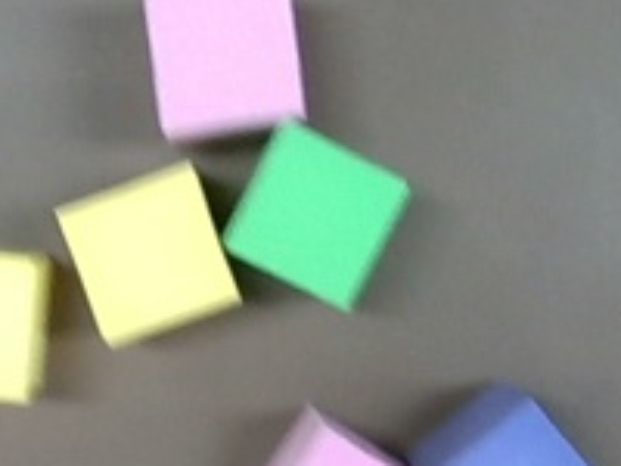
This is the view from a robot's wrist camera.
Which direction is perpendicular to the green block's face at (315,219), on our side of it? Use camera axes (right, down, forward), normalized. x=0.10, y=0.02, z=-0.99
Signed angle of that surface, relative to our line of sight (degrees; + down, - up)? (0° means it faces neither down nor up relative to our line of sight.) 0
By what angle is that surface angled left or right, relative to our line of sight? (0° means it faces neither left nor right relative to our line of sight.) right by 6 deg
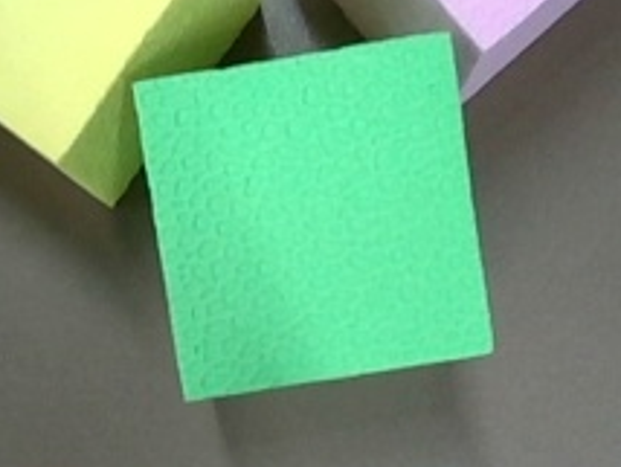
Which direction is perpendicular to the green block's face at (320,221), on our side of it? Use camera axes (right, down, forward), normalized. x=0.02, y=-0.10, z=-1.00
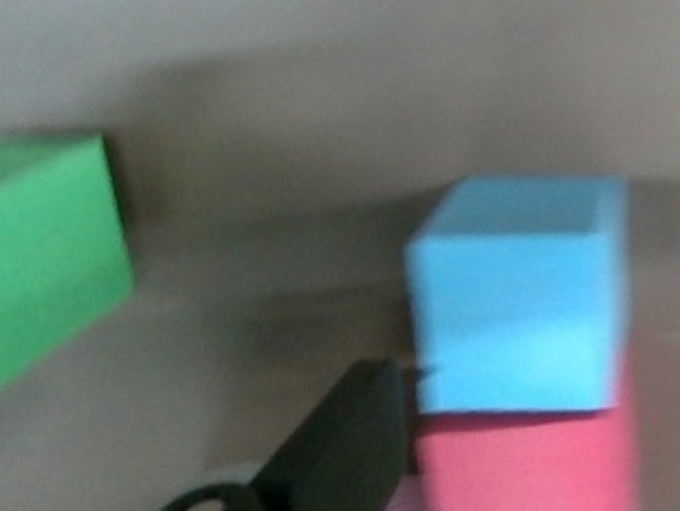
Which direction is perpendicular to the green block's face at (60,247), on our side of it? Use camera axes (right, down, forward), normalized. x=0.88, y=0.07, z=-0.47
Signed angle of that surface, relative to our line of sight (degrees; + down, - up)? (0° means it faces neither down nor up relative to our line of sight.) 7
